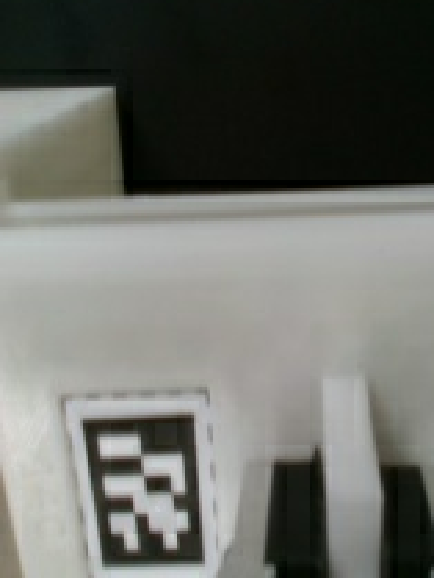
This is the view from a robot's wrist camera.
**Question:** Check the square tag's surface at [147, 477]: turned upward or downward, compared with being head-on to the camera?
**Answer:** Down

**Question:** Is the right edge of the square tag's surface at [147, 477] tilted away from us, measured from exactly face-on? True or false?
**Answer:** False

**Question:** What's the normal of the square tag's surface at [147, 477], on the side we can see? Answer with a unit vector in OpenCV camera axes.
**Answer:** x=-0.20, y=0.40, z=-0.90

